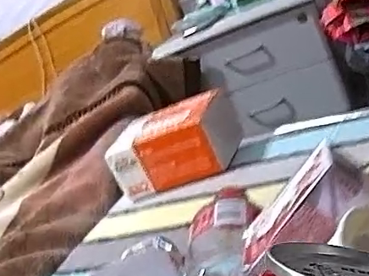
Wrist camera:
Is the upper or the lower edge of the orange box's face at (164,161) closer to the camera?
the upper edge
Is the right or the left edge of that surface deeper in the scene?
the left edge
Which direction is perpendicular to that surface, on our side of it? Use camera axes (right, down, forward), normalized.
[-0.32, 0.40, -0.86]
